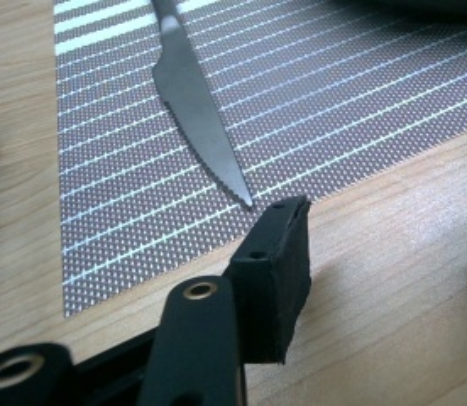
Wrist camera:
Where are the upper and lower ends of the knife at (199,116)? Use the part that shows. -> (152,1) and (238,211)
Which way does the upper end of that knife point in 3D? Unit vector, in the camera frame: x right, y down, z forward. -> (-0.28, -0.73, 0.63)
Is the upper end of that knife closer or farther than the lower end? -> farther
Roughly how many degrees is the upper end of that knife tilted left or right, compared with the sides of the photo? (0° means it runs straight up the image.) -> left by 22 degrees
